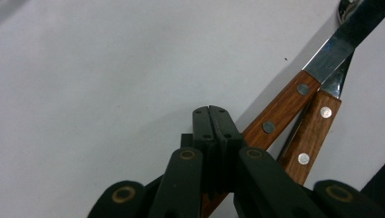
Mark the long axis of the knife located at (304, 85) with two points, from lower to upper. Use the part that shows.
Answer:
(249, 145) and (383, 0)
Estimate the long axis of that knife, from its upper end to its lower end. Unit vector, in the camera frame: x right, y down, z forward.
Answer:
(-0.70, 0.71, -0.10)
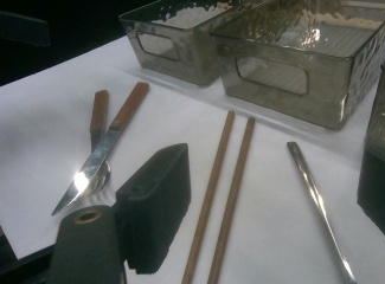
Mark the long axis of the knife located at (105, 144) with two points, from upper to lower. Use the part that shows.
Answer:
(145, 82) and (59, 217)
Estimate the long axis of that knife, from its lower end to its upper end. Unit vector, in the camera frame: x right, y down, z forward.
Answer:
(0.20, -0.70, 0.69)
